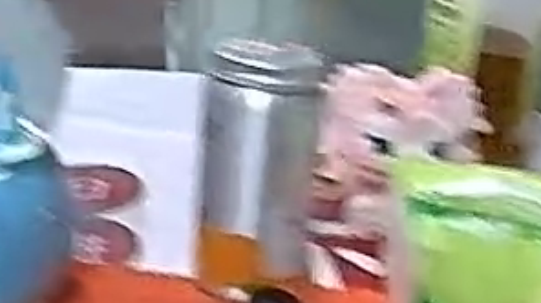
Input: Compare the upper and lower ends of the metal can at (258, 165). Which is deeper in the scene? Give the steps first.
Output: Ends: upper (266, 39); lower (247, 293)
Axis, lower to upper (right, down, forward): (0.09, -0.96, -0.26)
Result: lower
